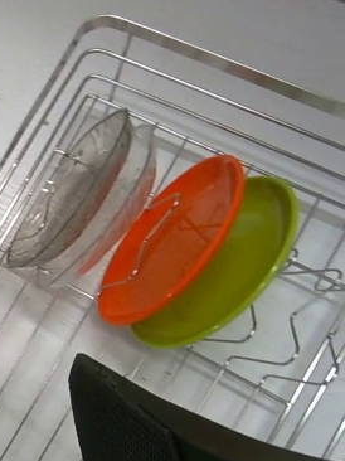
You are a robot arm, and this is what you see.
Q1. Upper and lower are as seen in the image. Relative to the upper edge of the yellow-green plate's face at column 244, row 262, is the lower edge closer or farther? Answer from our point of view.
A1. Closer

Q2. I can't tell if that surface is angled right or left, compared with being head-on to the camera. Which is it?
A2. Left

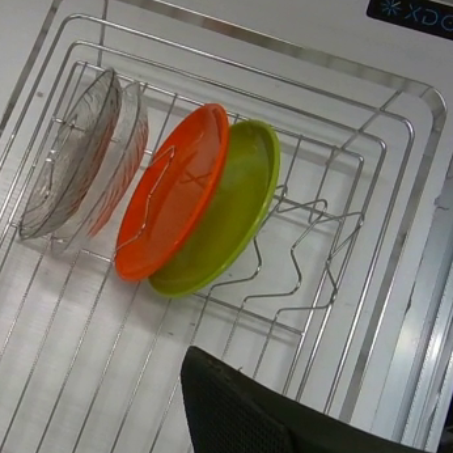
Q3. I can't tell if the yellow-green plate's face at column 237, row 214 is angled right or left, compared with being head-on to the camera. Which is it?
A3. Left

